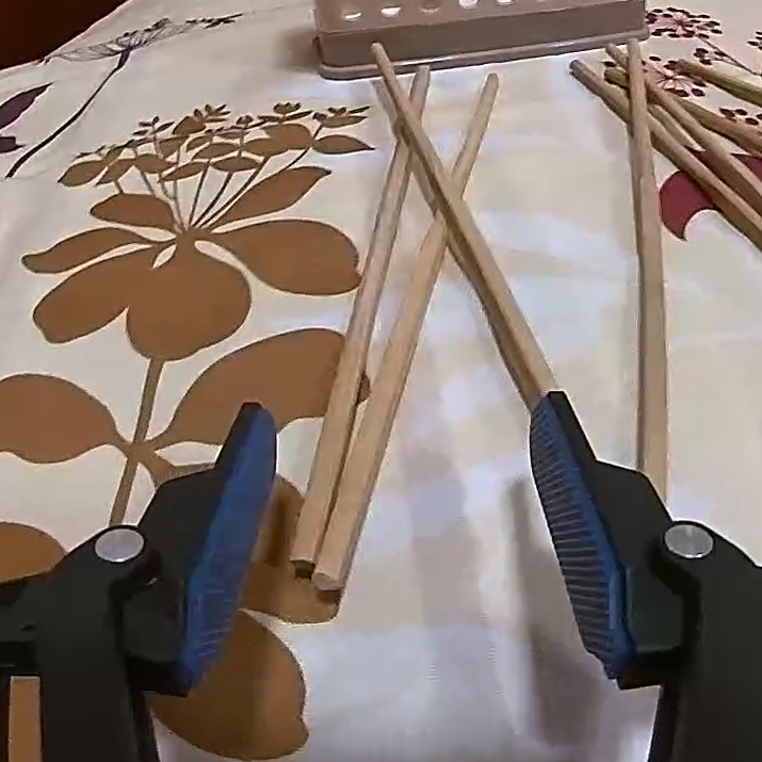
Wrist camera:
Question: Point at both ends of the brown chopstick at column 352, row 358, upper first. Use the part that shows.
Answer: column 406, row 141 and column 301, row 574

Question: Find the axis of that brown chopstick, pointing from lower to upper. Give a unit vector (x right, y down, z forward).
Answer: [0.16, -0.78, 0.61]

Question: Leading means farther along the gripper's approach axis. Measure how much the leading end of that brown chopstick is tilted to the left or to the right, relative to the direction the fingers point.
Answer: 9° to the right

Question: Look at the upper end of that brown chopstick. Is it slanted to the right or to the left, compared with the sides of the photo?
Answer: to the right

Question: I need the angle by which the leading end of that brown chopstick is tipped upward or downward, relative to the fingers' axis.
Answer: 25° upward

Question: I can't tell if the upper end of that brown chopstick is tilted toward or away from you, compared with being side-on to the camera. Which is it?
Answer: away from me

